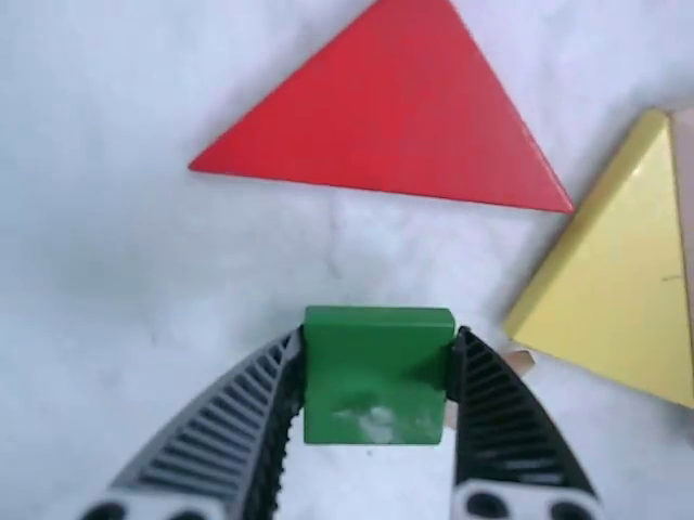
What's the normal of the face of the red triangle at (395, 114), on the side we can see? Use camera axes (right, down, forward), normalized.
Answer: x=-0.01, y=0.42, z=-0.91
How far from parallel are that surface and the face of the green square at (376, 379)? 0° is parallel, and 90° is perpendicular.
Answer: 2 deg
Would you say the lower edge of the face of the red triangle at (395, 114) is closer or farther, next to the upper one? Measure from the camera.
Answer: farther
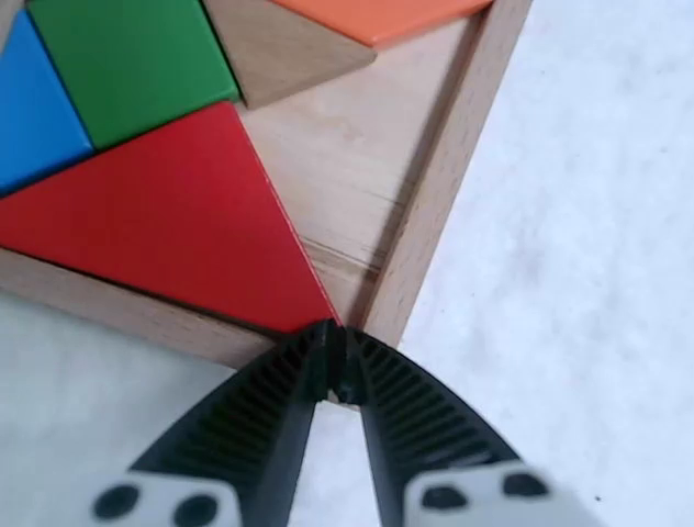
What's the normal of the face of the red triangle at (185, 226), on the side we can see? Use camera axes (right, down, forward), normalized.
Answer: x=0.12, y=0.02, z=-0.99
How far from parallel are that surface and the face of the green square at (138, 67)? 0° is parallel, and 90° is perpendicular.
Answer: 2 deg
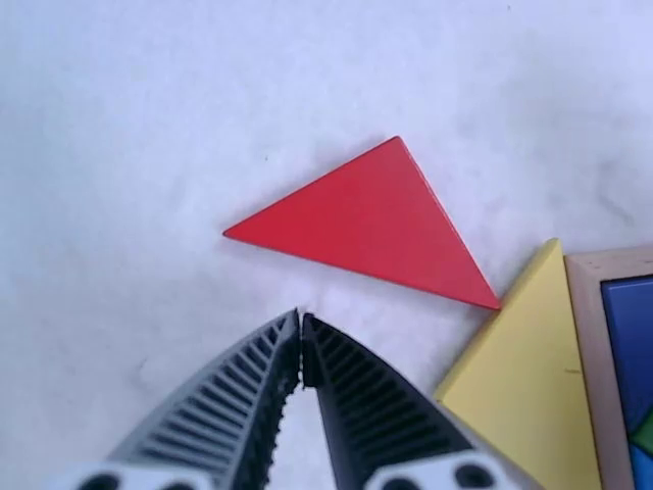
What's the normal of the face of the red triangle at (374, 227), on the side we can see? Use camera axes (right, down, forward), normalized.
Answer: x=0.01, y=-0.12, z=-0.99
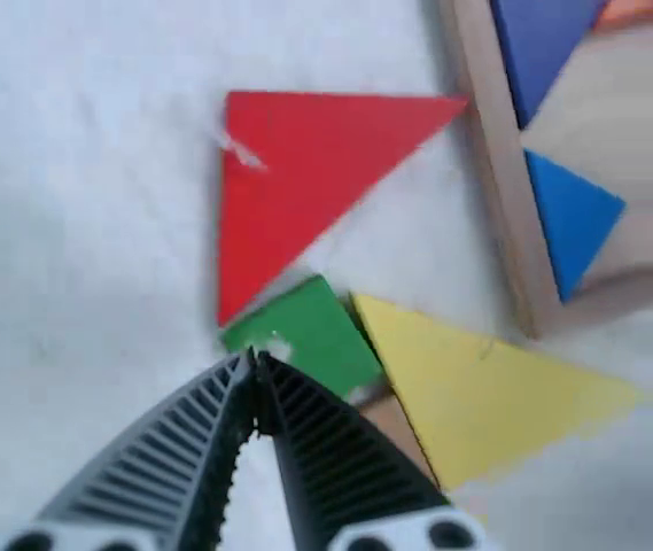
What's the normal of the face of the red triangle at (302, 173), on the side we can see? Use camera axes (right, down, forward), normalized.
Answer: x=0.05, y=0.09, z=-0.99
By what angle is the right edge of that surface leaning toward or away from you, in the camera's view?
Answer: 0 deg
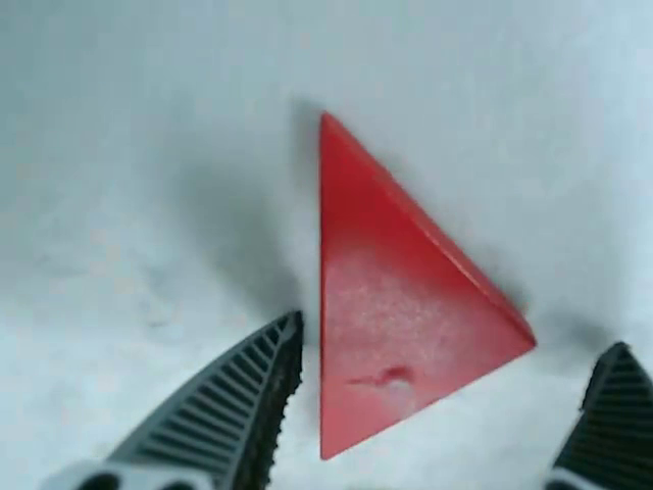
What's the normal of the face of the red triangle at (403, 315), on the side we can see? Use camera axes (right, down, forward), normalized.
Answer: x=-0.13, y=0.47, z=-0.87
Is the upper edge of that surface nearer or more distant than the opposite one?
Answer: nearer
